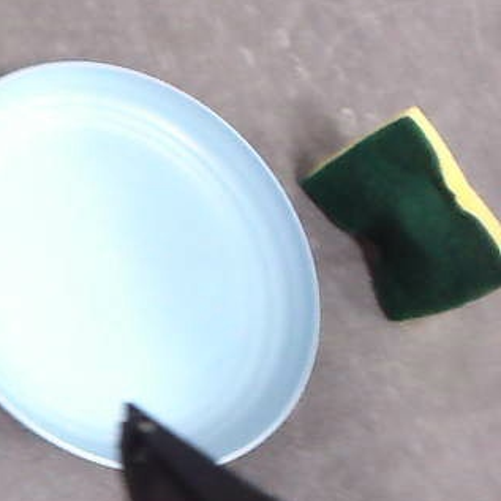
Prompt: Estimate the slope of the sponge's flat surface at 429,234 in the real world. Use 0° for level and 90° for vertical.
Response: 77 degrees.

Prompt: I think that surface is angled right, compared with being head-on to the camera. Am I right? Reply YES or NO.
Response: NO

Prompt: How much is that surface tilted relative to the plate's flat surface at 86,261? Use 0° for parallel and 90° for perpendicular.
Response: 75 degrees.

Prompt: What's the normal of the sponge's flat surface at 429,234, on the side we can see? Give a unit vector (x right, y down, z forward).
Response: x=-0.48, y=0.18, z=-0.86

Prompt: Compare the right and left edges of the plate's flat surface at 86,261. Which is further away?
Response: Right.

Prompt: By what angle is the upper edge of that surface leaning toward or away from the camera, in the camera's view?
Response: 25 degrees away.

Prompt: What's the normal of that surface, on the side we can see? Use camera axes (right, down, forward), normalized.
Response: x=0.59, y=-0.39, z=-0.71

